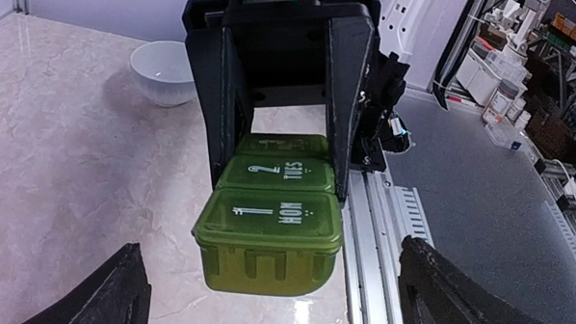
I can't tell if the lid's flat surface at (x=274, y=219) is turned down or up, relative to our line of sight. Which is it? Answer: up
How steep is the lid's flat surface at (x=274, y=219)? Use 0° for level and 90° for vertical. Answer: 24 degrees
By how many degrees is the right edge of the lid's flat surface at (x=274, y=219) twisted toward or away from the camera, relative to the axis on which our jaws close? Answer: 0 degrees
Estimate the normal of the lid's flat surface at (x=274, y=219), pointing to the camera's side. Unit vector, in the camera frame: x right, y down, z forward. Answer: [0.00, -0.89, -0.45]
